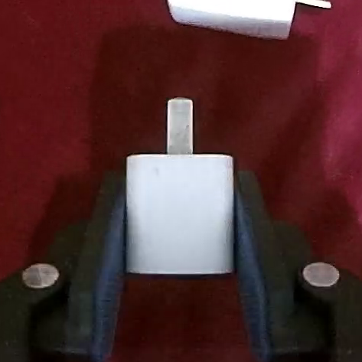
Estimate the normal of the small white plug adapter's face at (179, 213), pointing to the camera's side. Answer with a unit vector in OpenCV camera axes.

[0.00, -0.03, -1.00]

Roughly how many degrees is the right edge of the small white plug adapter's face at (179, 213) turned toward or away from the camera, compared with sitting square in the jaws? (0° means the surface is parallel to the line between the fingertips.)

0°

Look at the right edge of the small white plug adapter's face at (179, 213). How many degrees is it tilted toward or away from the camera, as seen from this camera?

0°

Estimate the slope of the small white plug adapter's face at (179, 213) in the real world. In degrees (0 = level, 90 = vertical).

8°

